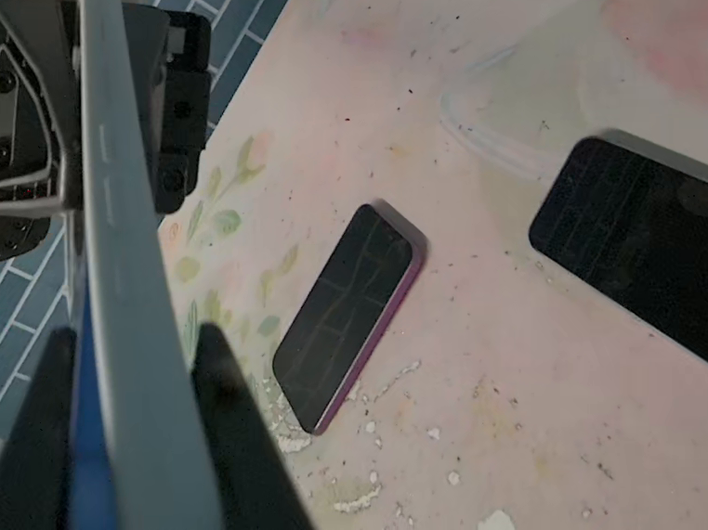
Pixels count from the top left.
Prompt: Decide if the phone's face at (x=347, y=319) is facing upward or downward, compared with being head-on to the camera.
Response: up

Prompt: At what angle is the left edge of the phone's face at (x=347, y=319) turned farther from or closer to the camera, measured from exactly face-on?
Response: 46° farther

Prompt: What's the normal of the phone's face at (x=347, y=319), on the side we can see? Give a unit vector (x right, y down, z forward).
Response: (-0.70, -0.29, -0.66)

